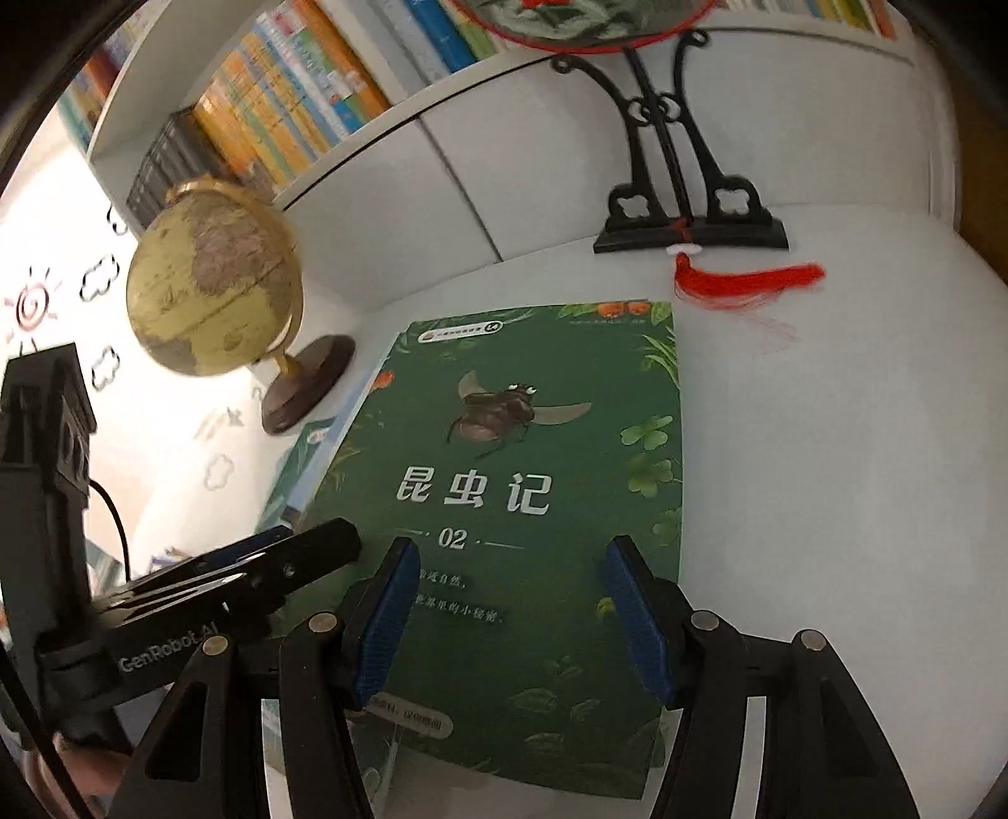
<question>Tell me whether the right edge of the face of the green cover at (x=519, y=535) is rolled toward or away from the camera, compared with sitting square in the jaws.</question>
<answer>toward</answer>
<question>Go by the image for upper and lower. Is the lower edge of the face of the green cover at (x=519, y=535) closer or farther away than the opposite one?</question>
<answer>closer</answer>
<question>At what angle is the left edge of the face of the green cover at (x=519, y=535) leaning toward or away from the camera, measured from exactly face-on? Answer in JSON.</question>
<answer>{"direction": "away", "degrees": 18}</answer>
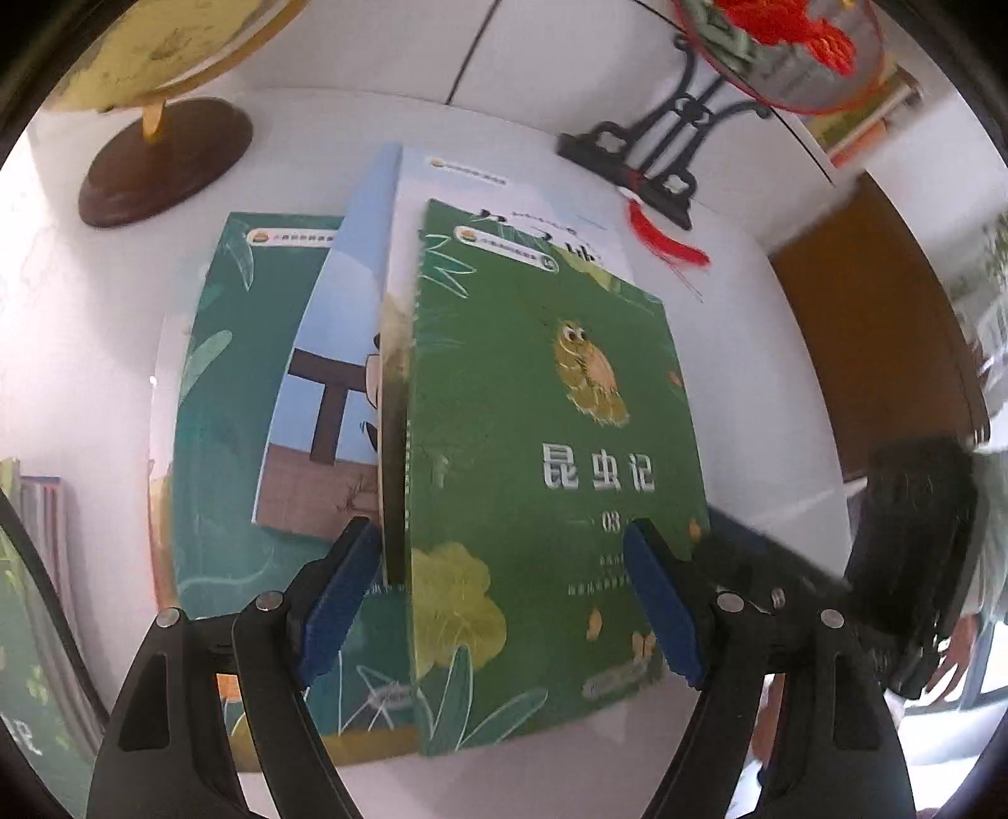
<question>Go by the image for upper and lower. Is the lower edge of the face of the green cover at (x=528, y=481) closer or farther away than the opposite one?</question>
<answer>closer</answer>
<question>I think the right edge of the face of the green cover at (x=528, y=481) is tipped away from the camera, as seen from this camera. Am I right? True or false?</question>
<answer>true</answer>
